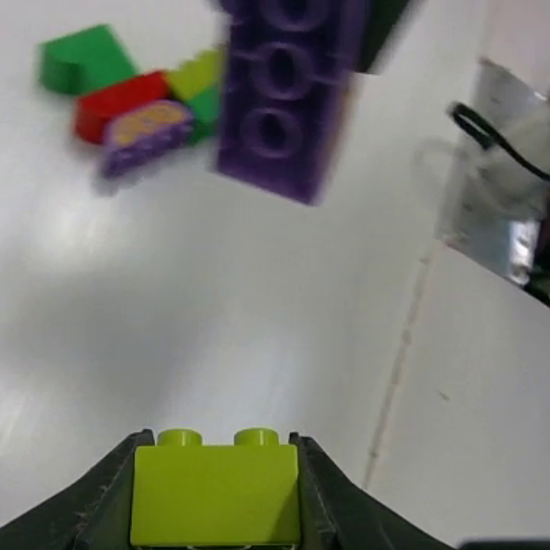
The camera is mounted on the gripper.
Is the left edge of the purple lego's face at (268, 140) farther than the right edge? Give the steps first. Normal (right, down, forward): x=-0.39, y=0.56, z=-0.73
Result: Yes
